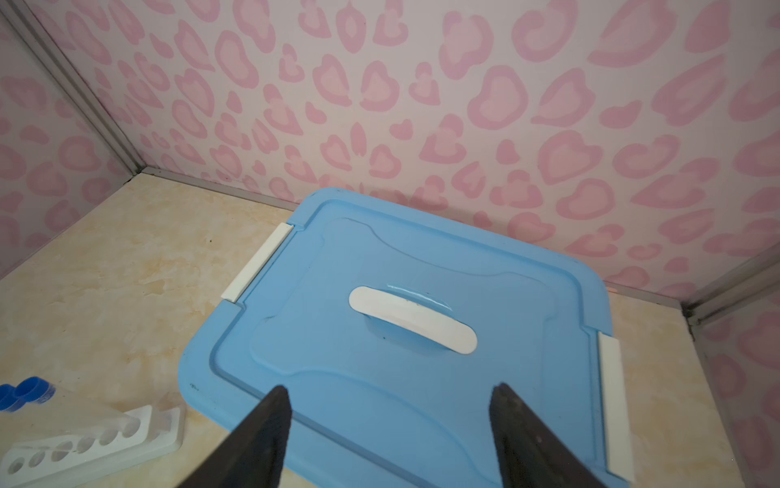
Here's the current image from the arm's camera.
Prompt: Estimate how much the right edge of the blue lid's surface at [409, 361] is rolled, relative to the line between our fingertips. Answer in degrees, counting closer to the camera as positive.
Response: 0

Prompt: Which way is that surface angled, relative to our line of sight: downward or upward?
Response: up

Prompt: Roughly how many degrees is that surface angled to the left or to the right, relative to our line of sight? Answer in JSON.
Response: {"direction": "right", "degrees": 4}

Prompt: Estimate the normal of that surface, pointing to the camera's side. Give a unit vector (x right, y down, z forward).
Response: x=0.01, y=-0.62, z=-0.78

